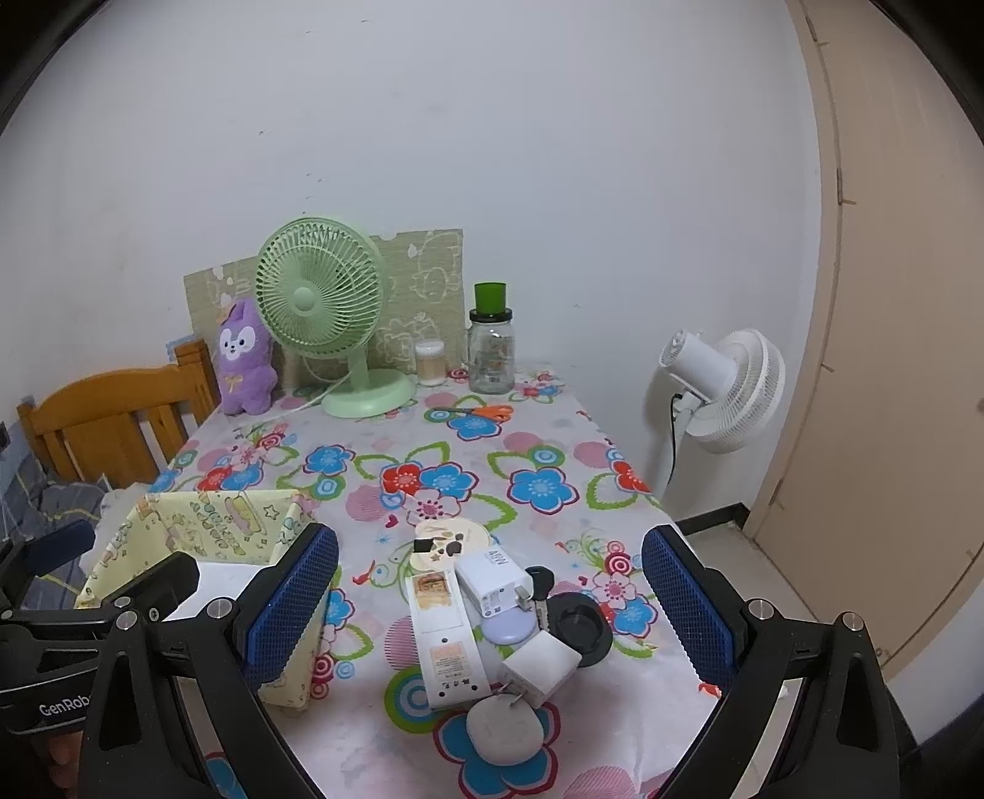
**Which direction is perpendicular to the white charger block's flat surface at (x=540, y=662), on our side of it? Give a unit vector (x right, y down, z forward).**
[0.16, -0.94, -0.29]

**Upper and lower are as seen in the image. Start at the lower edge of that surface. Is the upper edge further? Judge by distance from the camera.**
yes

